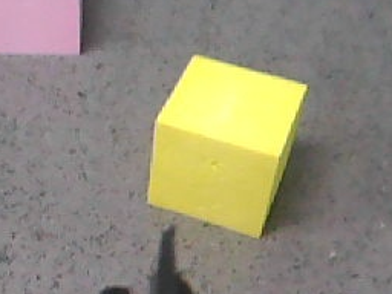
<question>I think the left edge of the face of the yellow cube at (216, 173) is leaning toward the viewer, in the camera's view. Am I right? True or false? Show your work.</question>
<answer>Normal (right, down, forward): (-0.31, 0.63, -0.71)
Result: false</answer>
